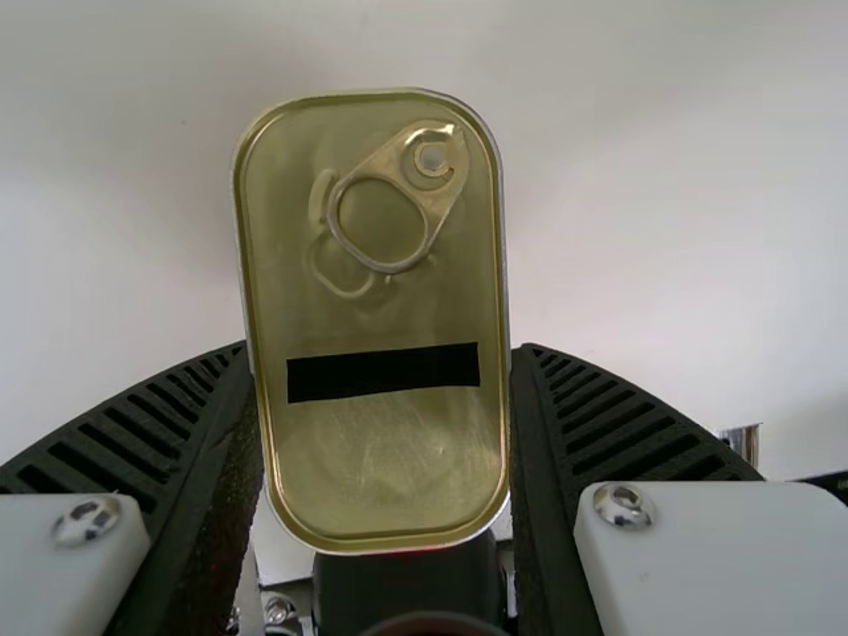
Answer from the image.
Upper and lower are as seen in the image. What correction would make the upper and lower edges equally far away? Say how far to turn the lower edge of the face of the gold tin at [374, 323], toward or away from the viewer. Turn it toward the viewer by 8°
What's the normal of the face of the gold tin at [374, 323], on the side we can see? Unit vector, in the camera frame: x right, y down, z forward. [0.04, 0.12, -0.99]
